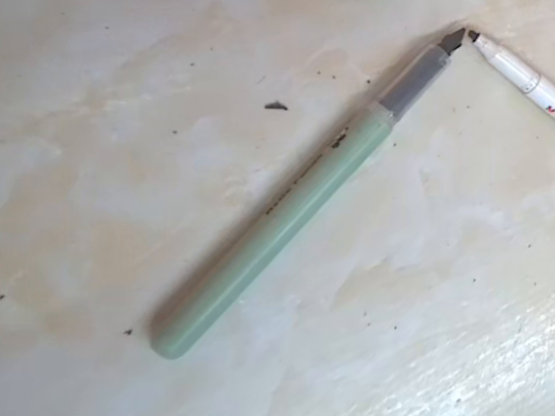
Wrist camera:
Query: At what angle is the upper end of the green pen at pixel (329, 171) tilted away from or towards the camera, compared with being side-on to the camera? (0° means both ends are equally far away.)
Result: 5° away
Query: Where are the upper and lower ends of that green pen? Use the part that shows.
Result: (463, 29) and (157, 353)
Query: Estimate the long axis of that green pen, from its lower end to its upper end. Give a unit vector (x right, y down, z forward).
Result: (0.67, -0.74, 0.03)
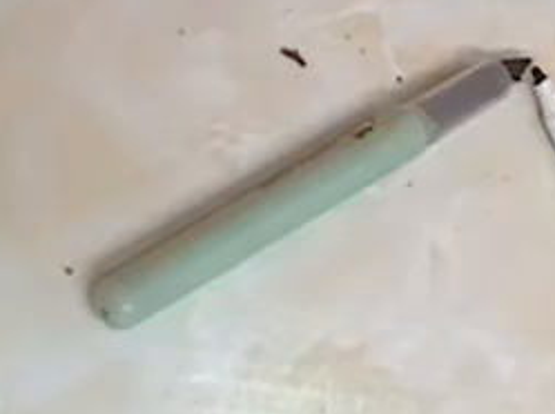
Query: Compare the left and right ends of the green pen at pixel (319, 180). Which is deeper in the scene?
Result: right
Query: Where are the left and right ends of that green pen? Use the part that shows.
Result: (95, 312) and (527, 57)
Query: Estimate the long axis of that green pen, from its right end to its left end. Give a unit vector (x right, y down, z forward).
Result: (-0.76, 0.44, -0.48)
